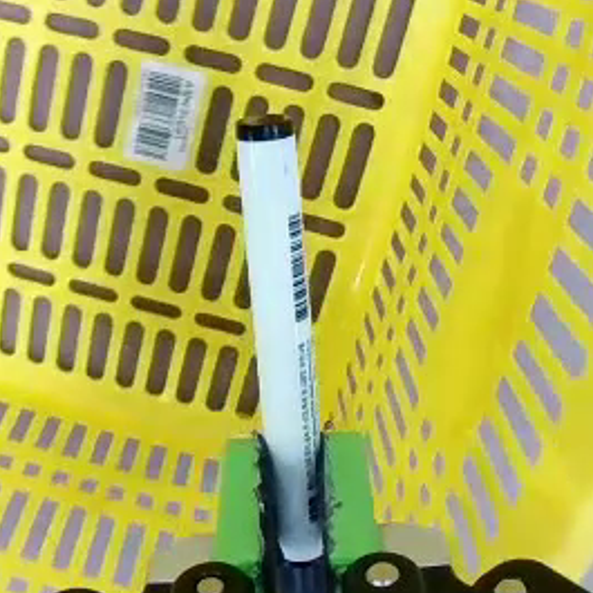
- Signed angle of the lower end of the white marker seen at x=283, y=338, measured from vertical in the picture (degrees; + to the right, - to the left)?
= 5
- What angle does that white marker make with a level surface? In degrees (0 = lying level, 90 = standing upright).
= 6°
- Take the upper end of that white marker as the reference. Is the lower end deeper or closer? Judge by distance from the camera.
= Deeper
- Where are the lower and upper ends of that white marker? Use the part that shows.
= x=300, y=562 and x=264, y=115
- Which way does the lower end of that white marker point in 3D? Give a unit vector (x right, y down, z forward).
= (0.07, 0.93, 0.35)
